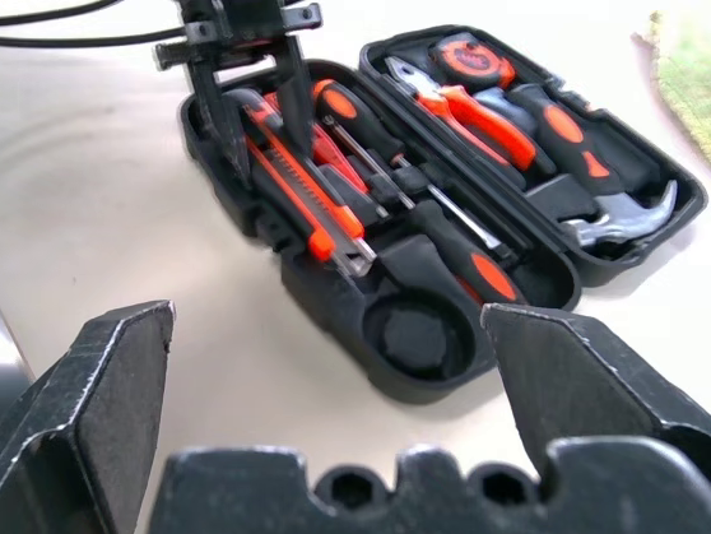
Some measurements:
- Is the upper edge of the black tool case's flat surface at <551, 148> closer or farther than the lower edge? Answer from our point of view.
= Farther.
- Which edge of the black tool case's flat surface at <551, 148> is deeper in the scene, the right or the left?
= Right.
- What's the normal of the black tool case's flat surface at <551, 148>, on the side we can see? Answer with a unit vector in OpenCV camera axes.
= [0.22, -0.61, -0.76]
